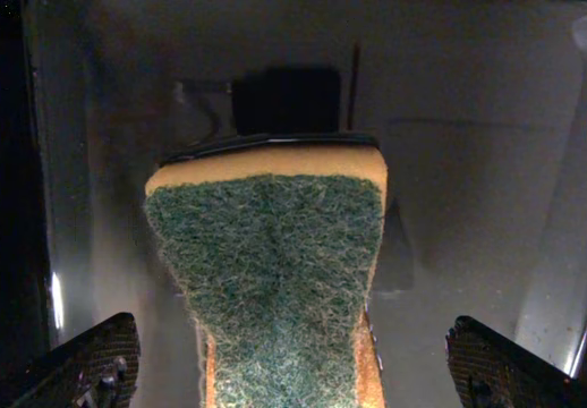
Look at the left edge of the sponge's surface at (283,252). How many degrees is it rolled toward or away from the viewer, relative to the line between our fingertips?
3° away
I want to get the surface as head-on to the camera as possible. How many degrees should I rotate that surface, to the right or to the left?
turn it 5° right
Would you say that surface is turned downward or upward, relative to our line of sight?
down
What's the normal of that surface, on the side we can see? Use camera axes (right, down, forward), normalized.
[-0.05, 0.32, -0.95]
